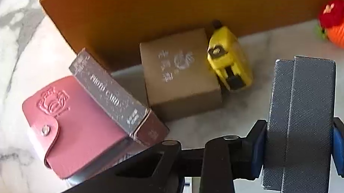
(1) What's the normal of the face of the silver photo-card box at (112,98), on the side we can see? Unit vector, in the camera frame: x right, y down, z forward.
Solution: x=-0.25, y=-0.33, z=-0.91
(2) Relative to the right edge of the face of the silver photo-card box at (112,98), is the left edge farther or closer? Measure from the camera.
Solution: Farther.
